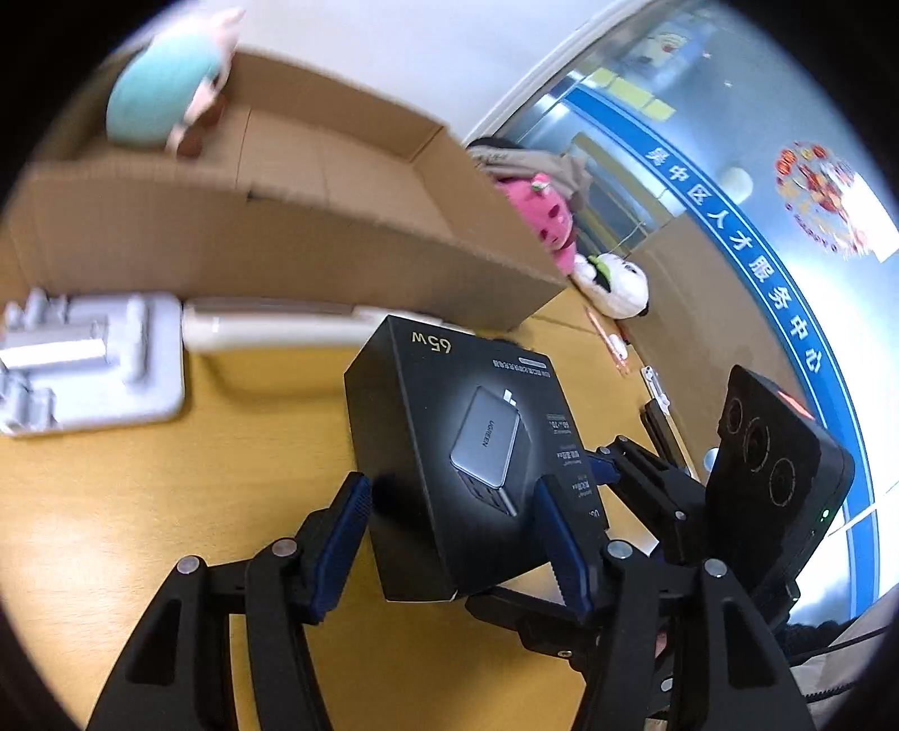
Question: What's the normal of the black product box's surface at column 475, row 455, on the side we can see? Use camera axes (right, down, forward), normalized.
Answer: [0.56, -0.51, -0.65]

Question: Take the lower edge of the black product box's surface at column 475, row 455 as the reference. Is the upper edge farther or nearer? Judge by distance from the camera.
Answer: Farther

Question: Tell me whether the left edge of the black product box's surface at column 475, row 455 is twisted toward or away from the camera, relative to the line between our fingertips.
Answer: Toward the camera

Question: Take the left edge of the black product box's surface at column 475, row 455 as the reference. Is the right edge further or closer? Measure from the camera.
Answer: Further

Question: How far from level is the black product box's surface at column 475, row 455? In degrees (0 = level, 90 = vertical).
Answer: 4 degrees

